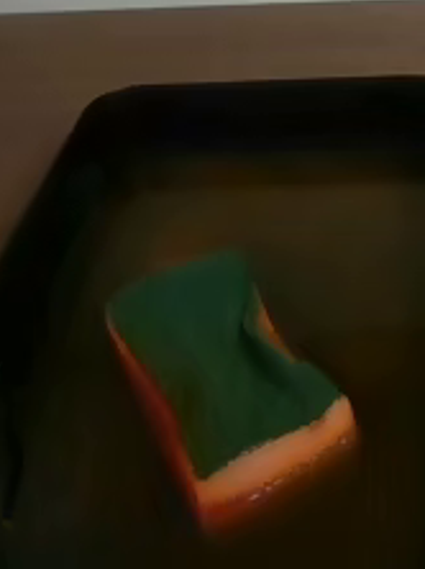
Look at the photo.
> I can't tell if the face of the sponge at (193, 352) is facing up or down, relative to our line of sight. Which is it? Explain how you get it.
Normal (right, down, forward): (-0.14, -0.71, -0.69)
Result: Up.
